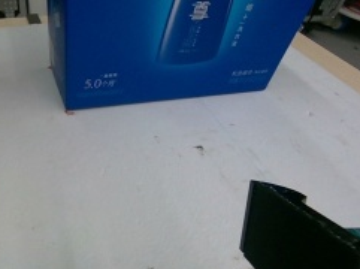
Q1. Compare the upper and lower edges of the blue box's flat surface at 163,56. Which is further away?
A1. lower

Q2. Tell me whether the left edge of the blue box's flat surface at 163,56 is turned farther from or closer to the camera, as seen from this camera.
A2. closer

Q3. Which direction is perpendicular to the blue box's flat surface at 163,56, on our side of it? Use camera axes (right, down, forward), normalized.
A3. x=0.42, y=0.64, z=-0.64

